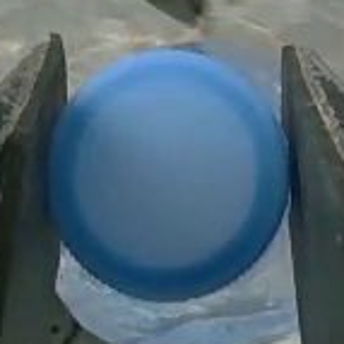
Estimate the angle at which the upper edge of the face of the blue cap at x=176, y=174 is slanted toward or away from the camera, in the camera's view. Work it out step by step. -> Normal (right, down, forward): x=-0.05, y=-0.11, z=-0.99
Result: Away by 6 degrees.
